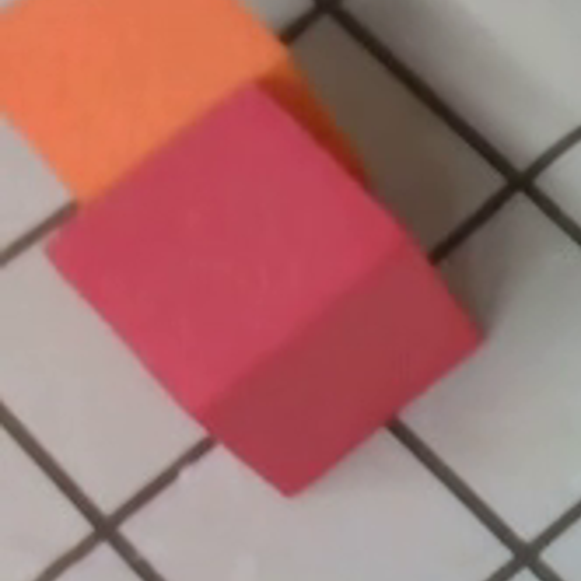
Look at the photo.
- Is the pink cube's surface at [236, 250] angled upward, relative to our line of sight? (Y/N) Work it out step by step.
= Normal (right, down, forward): [-0.36, -0.36, -0.86]
Result: Y
